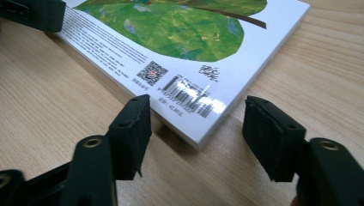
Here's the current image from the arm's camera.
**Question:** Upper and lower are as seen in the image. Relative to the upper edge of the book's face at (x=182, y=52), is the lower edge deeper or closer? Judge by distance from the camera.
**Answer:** closer

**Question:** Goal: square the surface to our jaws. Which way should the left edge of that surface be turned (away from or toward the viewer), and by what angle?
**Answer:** turn it 6 degrees toward the viewer

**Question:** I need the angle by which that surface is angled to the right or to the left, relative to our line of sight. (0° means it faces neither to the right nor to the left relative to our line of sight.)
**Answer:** 7 degrees to the left

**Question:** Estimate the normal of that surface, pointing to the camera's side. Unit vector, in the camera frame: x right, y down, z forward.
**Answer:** x=-0.10, y=-0.44, z=-0.89

